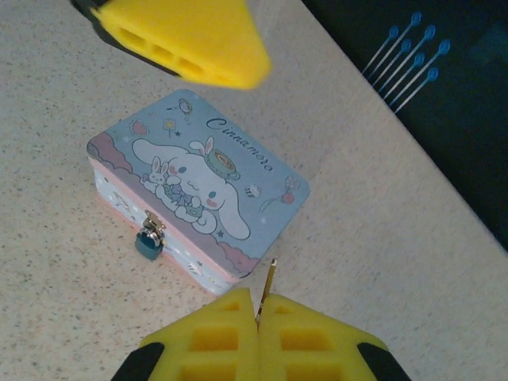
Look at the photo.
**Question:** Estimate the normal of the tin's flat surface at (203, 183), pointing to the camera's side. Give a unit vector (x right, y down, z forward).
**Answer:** [0.31, -0.51, -0.80]

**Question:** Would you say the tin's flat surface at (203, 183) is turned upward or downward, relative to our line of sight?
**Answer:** up

